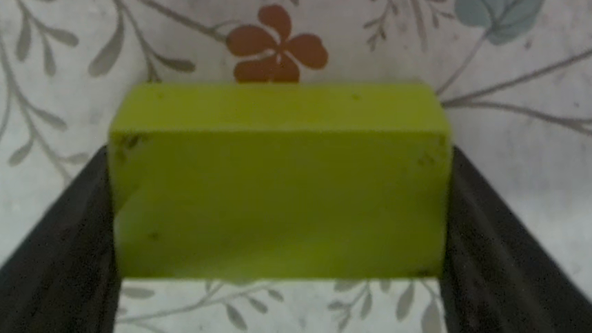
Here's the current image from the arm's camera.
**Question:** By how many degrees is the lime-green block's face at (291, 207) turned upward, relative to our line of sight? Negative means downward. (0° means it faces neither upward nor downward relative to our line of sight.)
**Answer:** -40

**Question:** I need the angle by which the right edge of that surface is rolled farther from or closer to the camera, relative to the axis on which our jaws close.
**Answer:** 0 deg.

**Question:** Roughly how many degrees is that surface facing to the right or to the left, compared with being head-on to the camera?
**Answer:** Right by 2 deg.

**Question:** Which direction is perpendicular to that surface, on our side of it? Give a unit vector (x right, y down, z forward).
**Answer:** [0.03, 0.60, -0.80]

